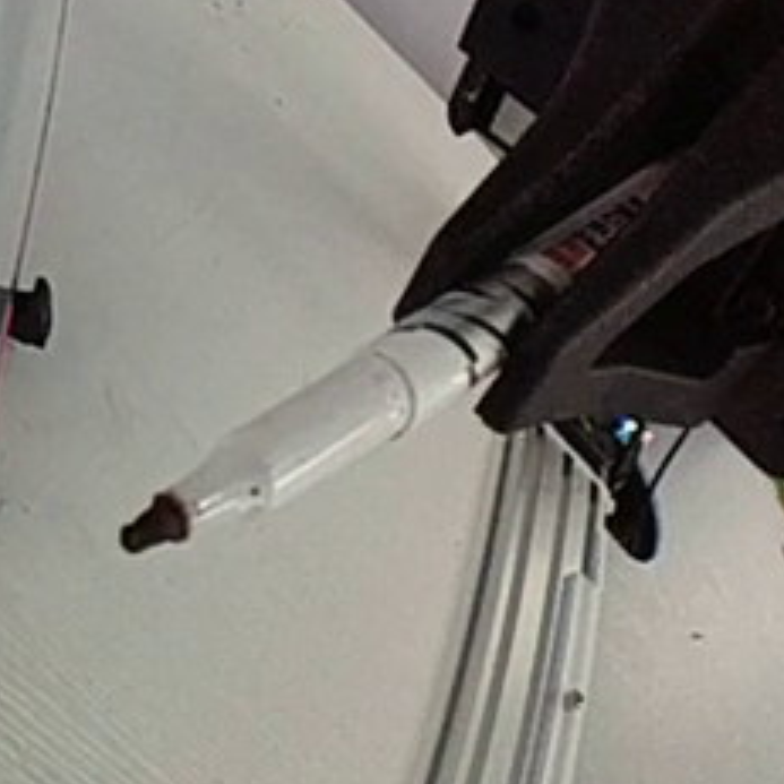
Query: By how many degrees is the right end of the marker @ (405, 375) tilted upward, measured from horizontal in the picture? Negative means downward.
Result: 35
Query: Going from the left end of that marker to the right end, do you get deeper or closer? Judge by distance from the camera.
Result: deeper
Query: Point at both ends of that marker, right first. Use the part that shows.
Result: (668, 174) and (128, 552)
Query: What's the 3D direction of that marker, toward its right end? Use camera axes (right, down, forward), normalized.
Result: x=0.59, y=-0.39, z=0.71
